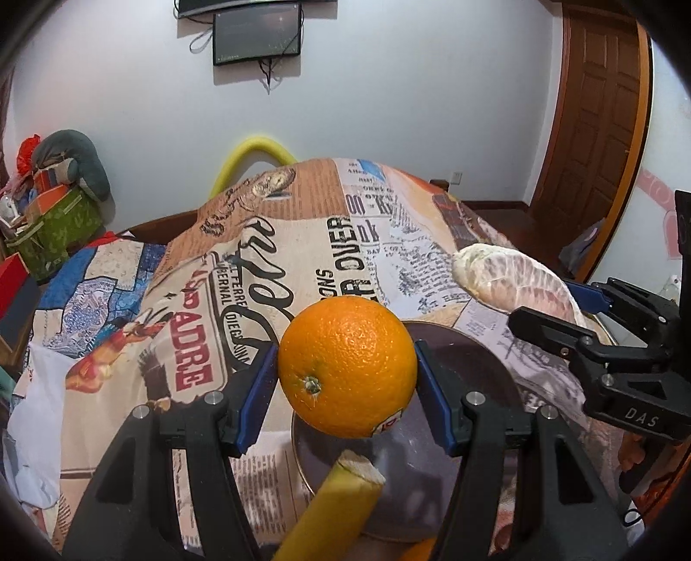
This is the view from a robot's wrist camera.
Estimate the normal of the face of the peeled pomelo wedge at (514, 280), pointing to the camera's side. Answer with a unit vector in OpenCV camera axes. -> (-0.02, -0.38, -0.92)
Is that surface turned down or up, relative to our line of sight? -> Up.
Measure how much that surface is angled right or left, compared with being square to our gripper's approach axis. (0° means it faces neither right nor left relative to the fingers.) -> 2° left.
